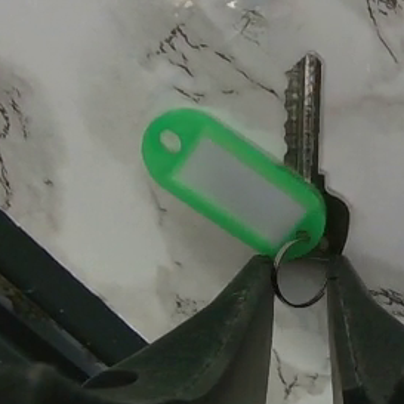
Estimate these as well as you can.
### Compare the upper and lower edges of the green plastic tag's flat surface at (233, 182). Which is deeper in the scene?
lower

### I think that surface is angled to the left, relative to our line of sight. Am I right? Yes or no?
yes

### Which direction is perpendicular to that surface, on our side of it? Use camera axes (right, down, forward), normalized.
(-0.30, 0.47, -0.83)

